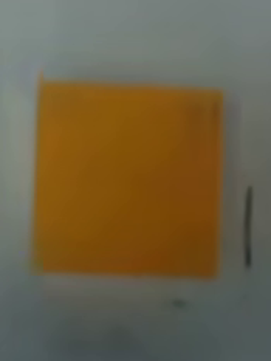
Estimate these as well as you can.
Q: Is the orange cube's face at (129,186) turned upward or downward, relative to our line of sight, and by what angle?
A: up by 4°
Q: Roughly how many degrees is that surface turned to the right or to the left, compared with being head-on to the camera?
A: right by 8°
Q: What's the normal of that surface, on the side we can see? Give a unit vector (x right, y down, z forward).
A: [0.15, -0.08, -0.99]
